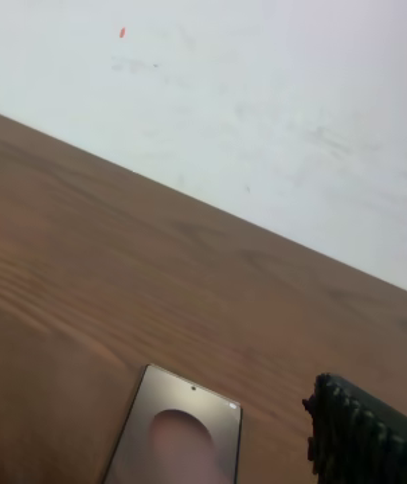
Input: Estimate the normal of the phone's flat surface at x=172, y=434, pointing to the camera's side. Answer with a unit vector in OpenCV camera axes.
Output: [0.41, -0.78, -0.47]
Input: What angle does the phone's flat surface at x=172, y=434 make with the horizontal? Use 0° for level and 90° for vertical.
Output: 1 degree
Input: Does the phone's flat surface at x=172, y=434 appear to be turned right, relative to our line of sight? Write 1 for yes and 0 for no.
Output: 1
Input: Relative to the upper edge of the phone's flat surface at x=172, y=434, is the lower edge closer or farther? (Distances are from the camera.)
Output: closer
